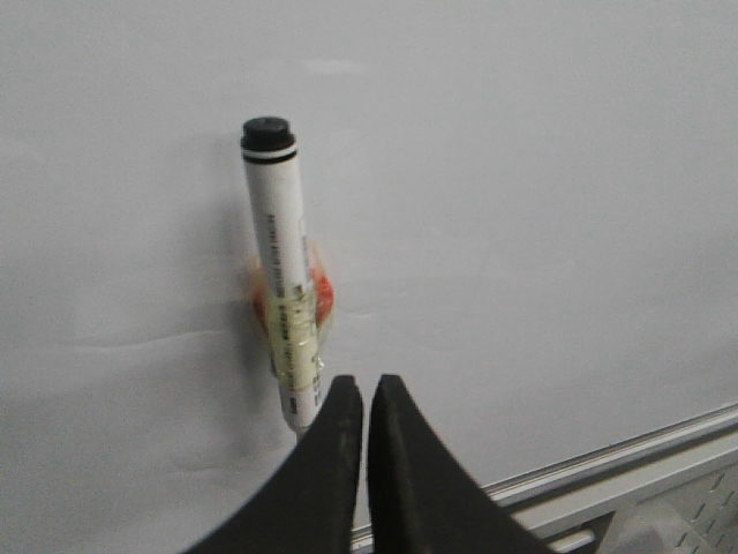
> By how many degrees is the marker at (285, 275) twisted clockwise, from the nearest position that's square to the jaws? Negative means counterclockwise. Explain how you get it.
Ends: lower (305, 436); upper (265, 116)
Axis, upper to lower (right, down, forward): (0.03, 0.83, 0.55)
Fingers: (-0.01, -0.39, 0.92)
Result: -4
